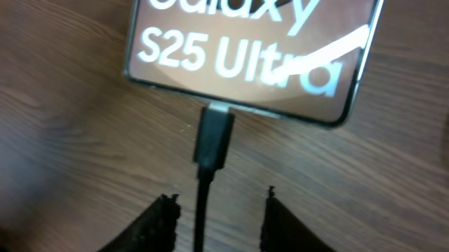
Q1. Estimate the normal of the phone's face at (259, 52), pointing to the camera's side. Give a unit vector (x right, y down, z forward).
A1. x=-0.26, y=0.08, z=-0.96

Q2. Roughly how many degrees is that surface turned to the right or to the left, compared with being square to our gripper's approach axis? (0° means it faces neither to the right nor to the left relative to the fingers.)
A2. 16 degrees left

